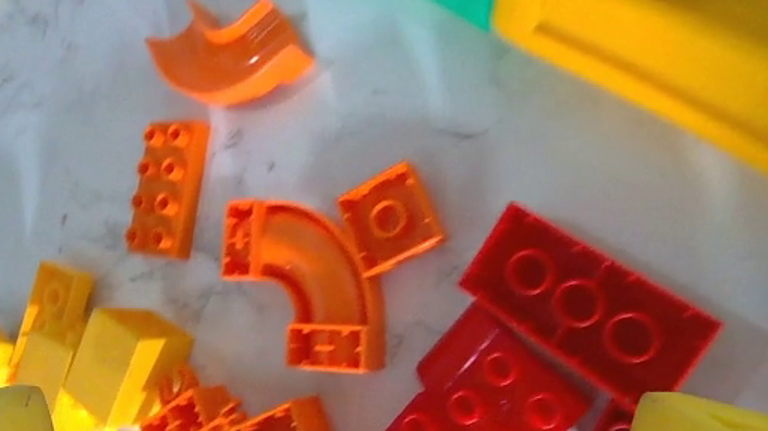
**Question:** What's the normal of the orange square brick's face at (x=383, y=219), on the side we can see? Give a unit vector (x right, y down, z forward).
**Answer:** (-0.41, -0.19, -0.89)

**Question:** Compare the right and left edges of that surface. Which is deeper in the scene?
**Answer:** left

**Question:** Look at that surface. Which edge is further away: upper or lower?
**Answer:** upper

